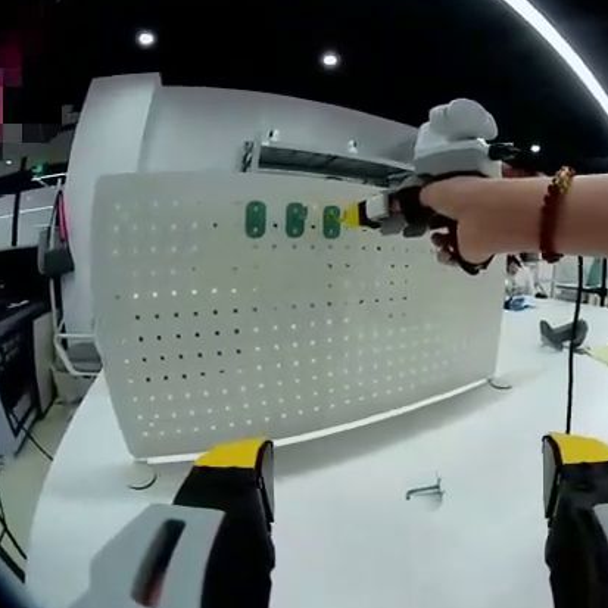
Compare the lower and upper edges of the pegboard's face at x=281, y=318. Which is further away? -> lower
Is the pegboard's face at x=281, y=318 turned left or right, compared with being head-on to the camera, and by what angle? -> right by 15°
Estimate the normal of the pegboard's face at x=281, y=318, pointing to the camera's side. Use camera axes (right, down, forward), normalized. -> [0.32, 0.17, -0.93]
